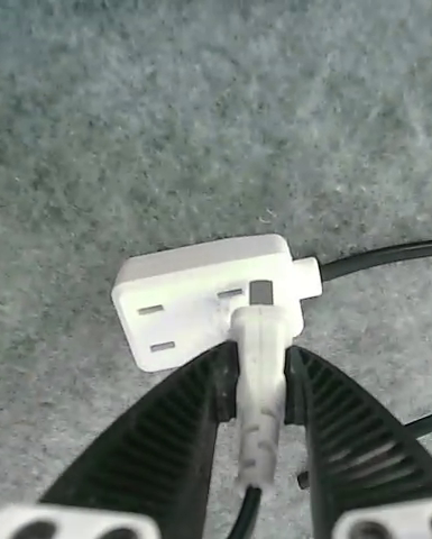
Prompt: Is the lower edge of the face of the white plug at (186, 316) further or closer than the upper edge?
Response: Further

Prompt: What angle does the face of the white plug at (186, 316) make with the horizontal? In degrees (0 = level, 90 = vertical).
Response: 2 degrees

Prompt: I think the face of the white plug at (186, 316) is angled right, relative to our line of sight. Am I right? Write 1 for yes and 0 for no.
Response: 0

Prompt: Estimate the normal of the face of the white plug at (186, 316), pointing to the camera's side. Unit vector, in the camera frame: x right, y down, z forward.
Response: x=-0.09, y=0.44, z=-0.89

